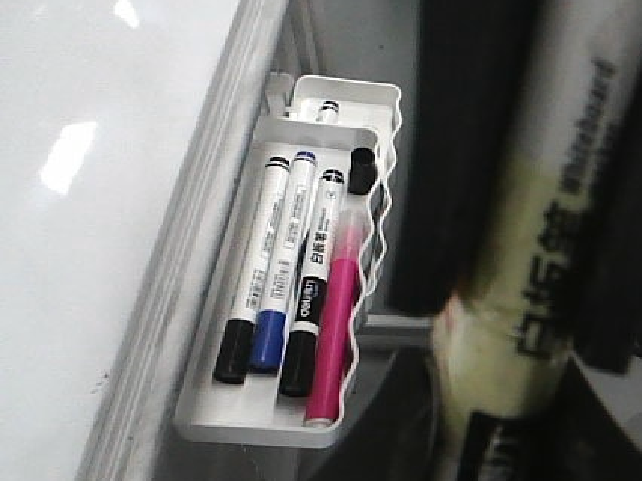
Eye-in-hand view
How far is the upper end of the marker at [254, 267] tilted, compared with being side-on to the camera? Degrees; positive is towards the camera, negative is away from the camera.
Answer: -30
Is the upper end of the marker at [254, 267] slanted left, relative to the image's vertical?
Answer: No
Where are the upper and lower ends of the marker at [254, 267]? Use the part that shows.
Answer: [280, 157] and [226, 382]
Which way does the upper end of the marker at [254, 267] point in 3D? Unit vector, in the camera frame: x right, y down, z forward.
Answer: [0.14, -0.83, 0.54]
